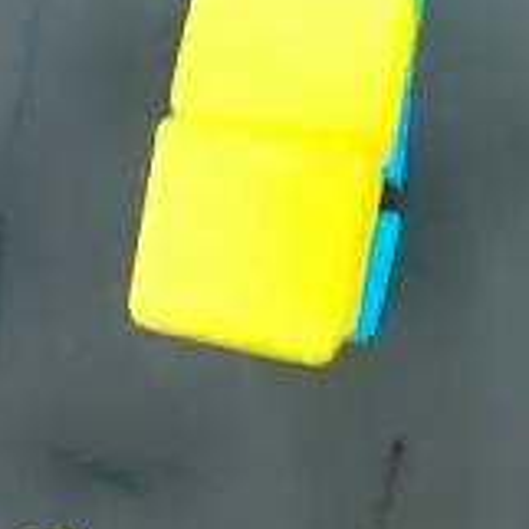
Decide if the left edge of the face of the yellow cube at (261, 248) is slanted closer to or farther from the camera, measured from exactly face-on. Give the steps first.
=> Normal (right, down, forward): x=-0.25, y=0.01, z=-0.97
Result: Farther from the camera
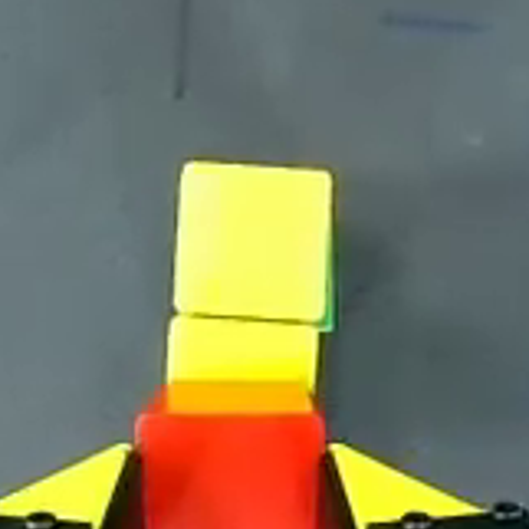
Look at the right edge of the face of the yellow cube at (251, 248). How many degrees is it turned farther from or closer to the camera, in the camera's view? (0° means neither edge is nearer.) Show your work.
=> Normal (right, down, forward): x=0.01, y=-0.02, z=-1.00
Result: 0 deg
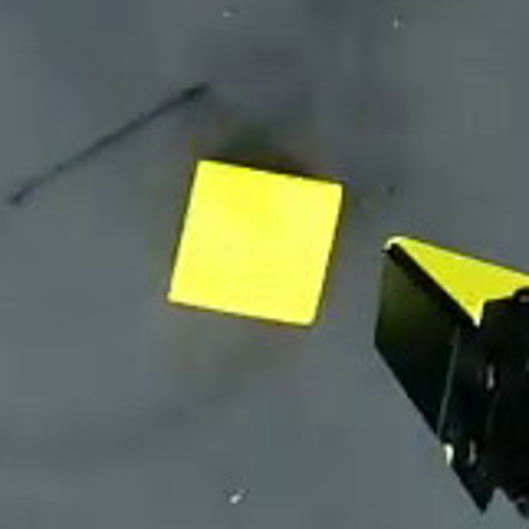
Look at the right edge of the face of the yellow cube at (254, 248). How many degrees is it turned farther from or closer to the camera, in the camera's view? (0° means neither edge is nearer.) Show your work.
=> Normal (right, down, forward): x=0.05, y=0.20, z=-0.98
Result: 2 deg farther from the camera
